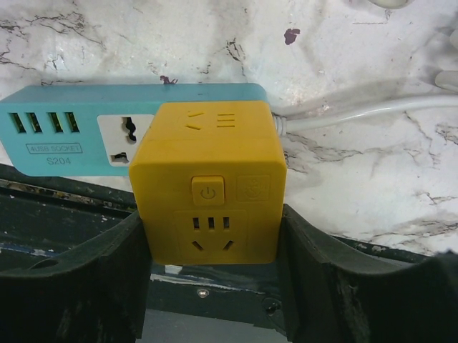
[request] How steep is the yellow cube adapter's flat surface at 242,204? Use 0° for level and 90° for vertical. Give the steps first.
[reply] Normal (right, down, forward): [0.02, 0.52, -0.85]
Up: [-0.01, 0.54, -0.84]
Result: 2°.
